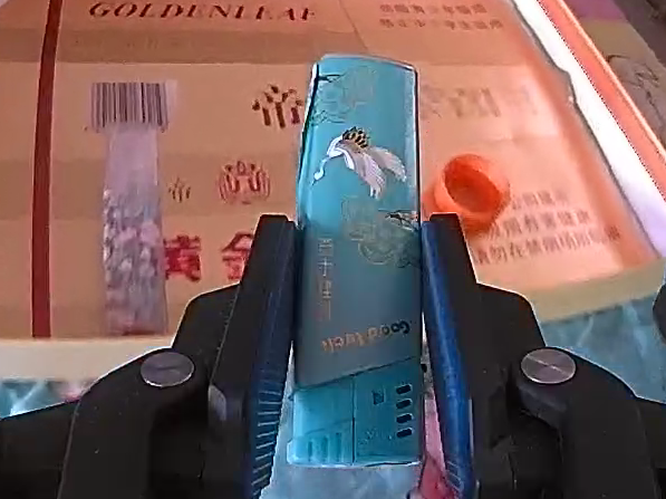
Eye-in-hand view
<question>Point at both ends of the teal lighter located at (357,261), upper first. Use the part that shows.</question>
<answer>(354,55) and (361,465)</answer>
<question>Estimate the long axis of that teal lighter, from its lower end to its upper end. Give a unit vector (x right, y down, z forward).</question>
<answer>(0.00, -0.95, 0.32)</answer>
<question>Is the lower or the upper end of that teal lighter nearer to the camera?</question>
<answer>lower</answer>
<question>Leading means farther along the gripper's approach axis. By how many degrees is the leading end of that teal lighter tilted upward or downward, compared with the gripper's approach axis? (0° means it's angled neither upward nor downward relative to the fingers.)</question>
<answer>up by 40 degrees</answer>
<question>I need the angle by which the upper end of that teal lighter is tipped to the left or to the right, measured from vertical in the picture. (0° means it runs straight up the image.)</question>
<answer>left by 1 degree</answer>
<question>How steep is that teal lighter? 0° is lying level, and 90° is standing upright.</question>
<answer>15 degrees</answer>
